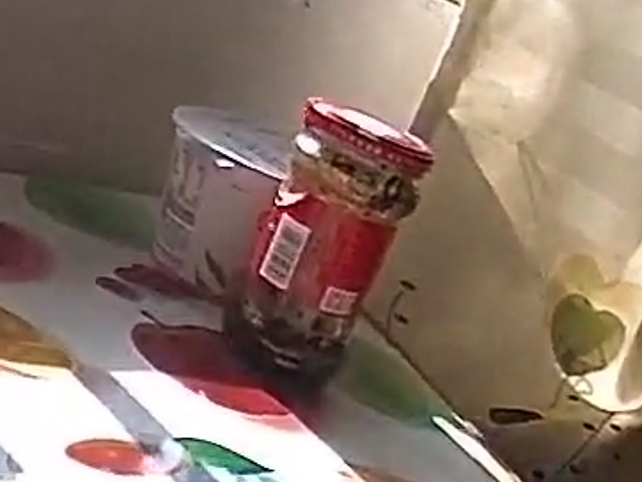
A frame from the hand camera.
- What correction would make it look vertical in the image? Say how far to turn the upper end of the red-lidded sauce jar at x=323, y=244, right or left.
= turn it left by 24°
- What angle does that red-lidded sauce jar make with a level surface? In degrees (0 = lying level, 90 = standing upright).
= 89°
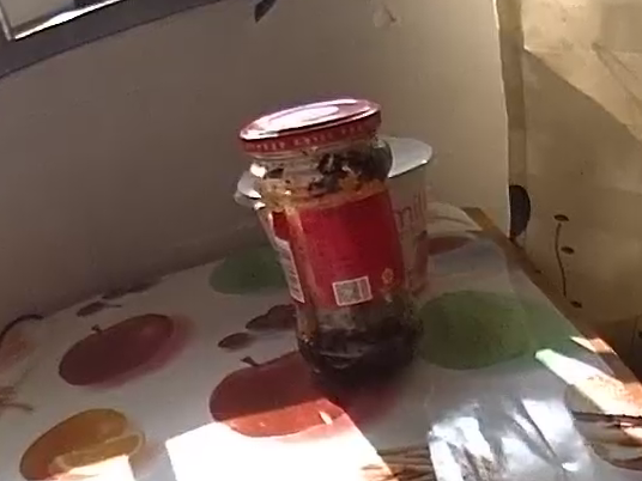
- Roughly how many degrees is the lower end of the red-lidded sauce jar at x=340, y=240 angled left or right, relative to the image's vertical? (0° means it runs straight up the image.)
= right by 13°
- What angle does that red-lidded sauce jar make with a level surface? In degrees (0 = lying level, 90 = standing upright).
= 88°
